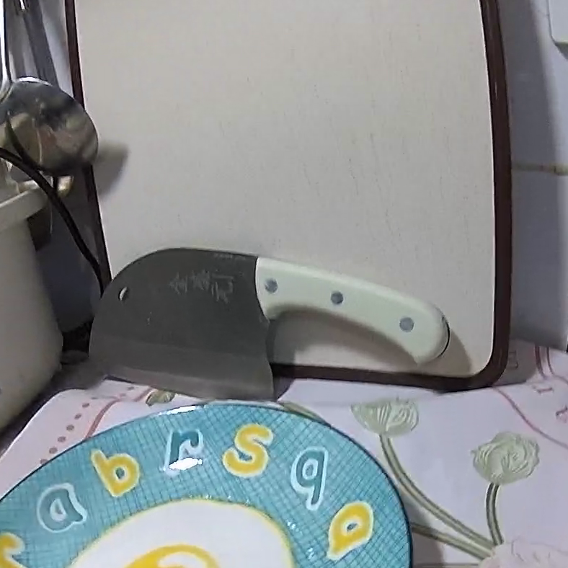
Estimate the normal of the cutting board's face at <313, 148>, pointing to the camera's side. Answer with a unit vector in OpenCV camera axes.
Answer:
[-0.42, 0.21, -0.88]
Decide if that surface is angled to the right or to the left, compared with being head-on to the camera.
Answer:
To the left.
